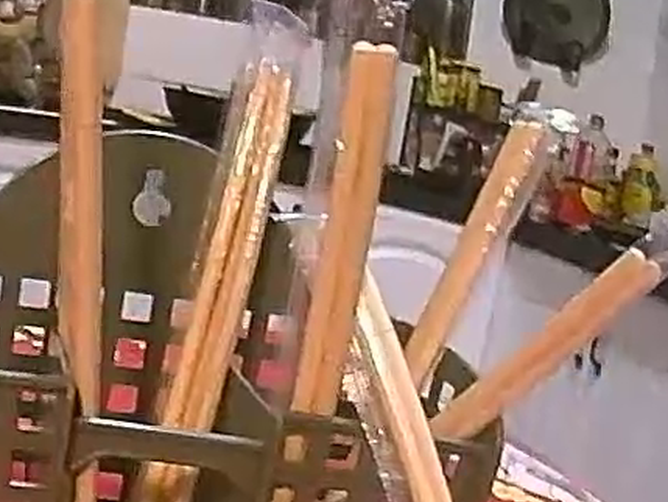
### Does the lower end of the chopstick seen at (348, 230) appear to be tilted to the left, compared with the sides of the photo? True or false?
True.

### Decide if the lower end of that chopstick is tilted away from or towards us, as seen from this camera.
Away.

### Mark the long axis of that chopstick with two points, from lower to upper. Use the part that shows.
(311, 416) and (377, 44)

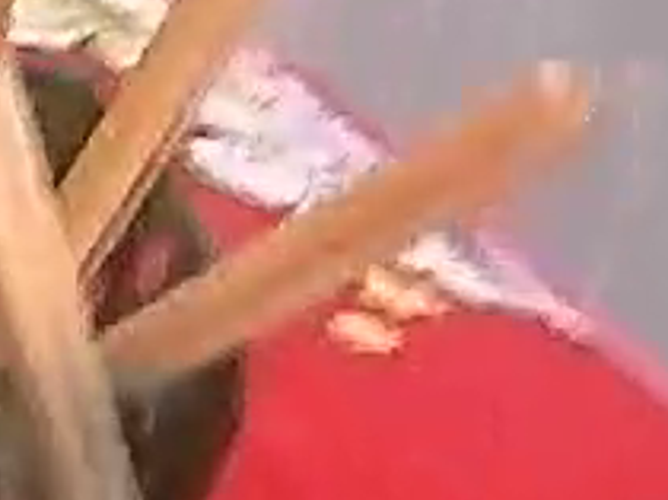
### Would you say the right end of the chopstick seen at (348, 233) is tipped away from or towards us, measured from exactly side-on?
Towards.

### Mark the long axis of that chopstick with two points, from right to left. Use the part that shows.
(586, 88) and (108, 375)

